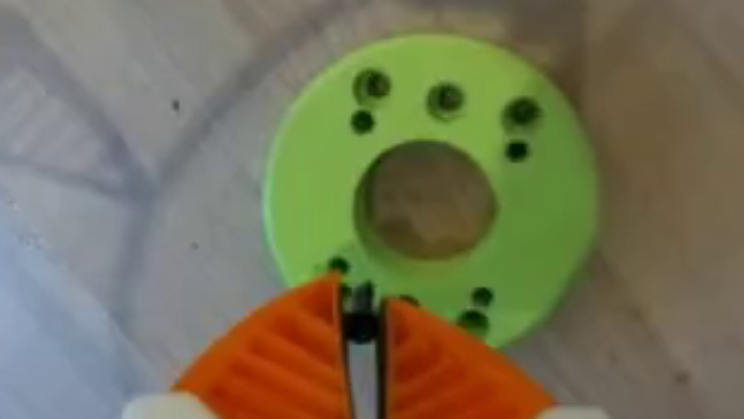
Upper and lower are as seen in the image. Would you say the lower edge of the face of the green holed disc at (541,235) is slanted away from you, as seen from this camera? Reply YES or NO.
YES

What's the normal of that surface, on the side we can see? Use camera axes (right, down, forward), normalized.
[-0.17, 0.27, -0.95]

